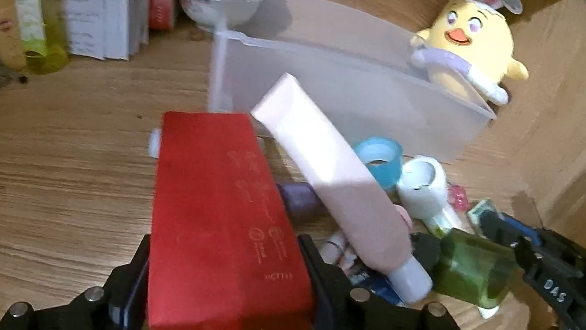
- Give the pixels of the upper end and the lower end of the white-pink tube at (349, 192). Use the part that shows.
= (267, 89) and (419, 300)
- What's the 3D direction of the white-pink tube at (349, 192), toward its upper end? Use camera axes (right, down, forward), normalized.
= [-0.60, -0.78, 0.19]
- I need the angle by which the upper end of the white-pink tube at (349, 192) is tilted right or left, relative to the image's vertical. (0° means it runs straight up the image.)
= left by 36 degrees
